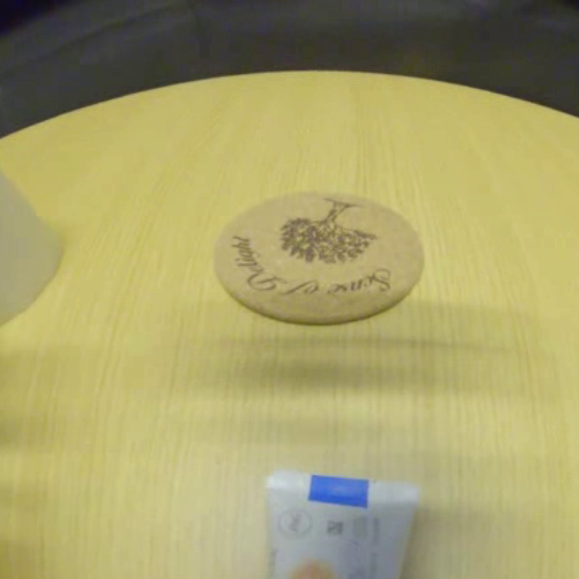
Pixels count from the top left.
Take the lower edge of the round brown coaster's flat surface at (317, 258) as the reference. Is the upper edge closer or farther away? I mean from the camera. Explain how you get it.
Normal (right, down, forward): (-0.07, -0.61, -0.79)
Result: Farther away.

